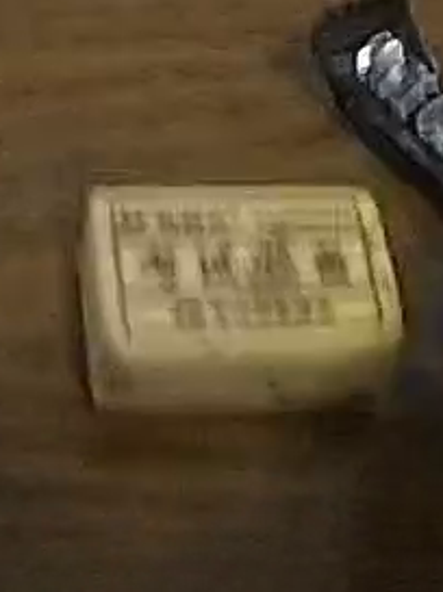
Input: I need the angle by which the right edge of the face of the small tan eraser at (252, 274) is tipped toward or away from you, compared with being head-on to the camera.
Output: away from me by 11°
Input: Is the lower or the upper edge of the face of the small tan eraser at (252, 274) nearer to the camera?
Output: the lower edge
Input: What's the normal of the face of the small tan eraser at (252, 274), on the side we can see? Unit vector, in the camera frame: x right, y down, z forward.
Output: [0.15, -0.48, -0.87]
